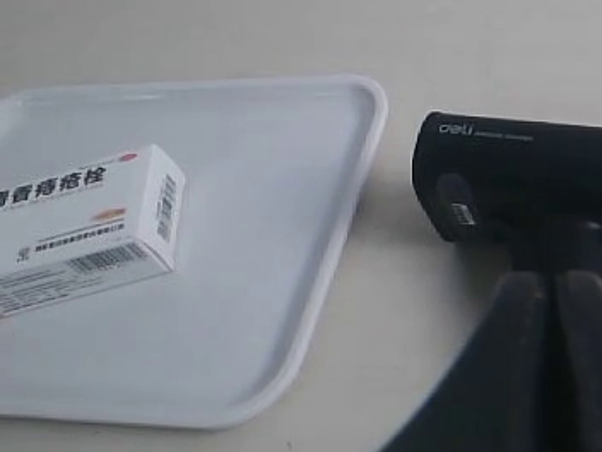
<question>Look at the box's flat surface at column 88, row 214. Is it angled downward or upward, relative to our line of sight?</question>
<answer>Up</answer>
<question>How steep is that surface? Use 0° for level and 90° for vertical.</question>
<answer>1 degree</answer>
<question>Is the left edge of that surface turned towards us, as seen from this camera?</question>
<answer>No</answer>
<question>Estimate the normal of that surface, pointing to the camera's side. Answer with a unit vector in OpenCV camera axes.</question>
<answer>[-0.39, -0.55, -0.74]</answer>
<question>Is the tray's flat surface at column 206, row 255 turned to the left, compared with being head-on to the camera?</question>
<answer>Yes</answer>
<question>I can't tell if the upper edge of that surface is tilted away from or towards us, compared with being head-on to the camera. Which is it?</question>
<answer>Away</answer>
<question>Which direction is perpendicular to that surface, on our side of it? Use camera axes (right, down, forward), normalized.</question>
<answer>[-0.39, -0.56, -0.73]</answer>
